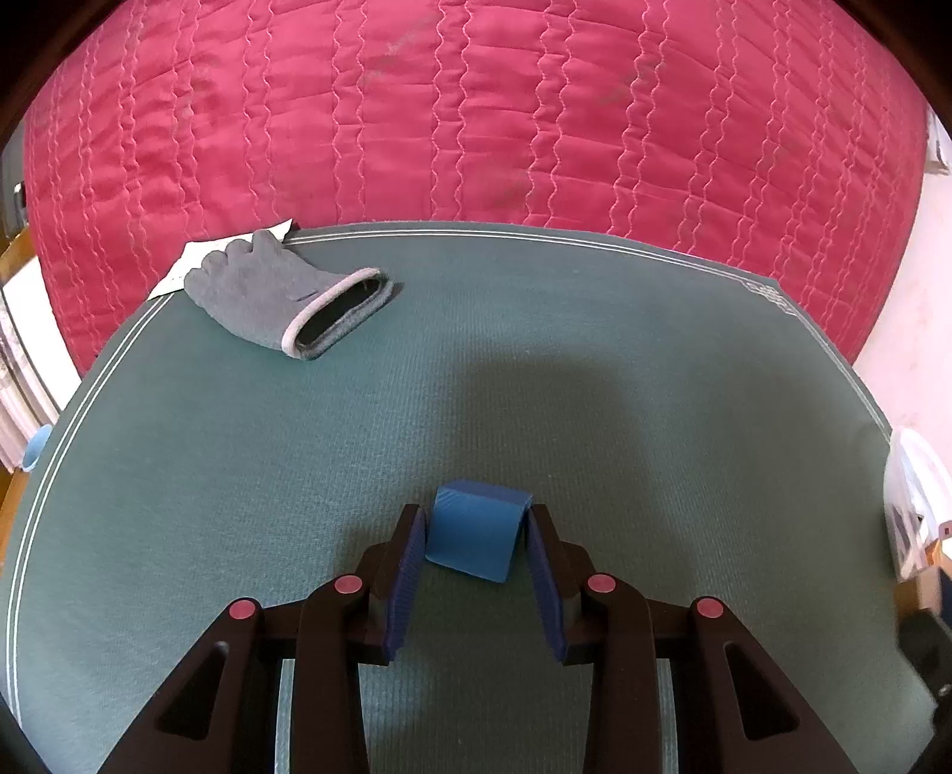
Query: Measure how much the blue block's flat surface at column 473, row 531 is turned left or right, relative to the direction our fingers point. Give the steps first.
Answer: Normal (right, down, forward): [-0.22, -0.17, -0.96]
Fingers: [0.00, -0.18, 0.98]
Result: Left by 14 degrees
